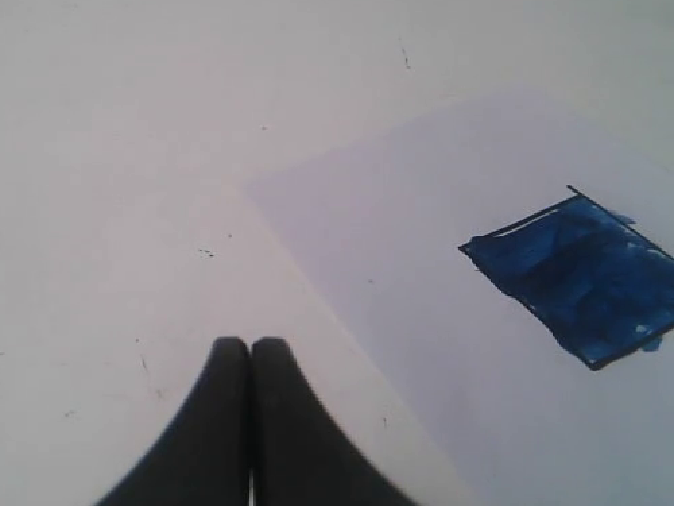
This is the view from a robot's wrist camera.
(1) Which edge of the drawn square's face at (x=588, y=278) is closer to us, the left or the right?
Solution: left
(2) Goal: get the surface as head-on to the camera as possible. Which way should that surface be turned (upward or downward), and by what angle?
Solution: turn it 46° down
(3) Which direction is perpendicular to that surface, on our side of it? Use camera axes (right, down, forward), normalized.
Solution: (0.07, -0.71, -0.70)
